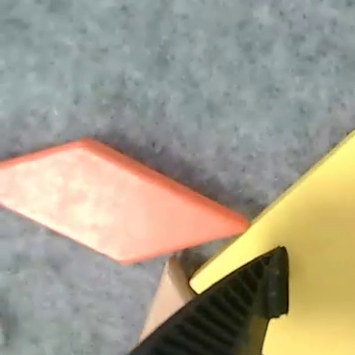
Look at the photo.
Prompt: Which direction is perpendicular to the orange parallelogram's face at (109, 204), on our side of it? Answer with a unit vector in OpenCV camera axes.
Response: [-0.21, 0.23, -0.95]

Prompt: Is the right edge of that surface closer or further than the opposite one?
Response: closer

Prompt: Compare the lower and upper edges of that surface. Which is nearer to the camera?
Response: the upper edge

